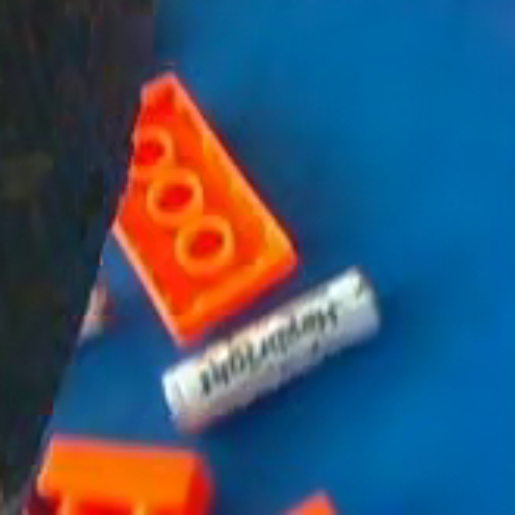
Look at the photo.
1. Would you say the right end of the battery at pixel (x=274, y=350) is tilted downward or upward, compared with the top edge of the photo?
up
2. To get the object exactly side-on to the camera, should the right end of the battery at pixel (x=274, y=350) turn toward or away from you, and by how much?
0°
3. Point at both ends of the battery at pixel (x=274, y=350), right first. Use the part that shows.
(x=373, y=295) and (x=170, y=407)
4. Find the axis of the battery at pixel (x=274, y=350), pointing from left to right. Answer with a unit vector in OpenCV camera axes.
[0.90, -0.43, 0.02]
